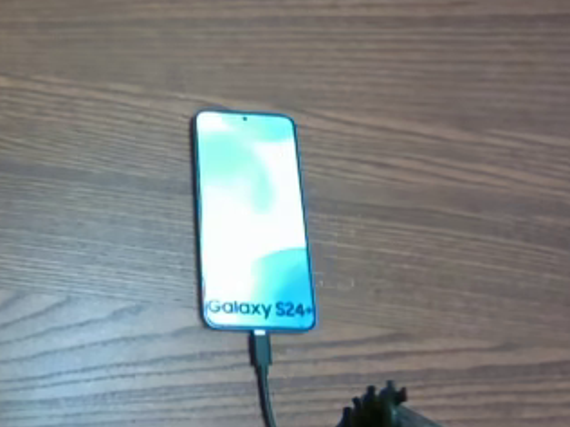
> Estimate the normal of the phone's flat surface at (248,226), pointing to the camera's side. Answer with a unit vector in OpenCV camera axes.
x=0.42, y=-0.31, z=-0.85
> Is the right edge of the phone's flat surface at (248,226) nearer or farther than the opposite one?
farther
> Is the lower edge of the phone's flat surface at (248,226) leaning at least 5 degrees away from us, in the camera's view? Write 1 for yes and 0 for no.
0
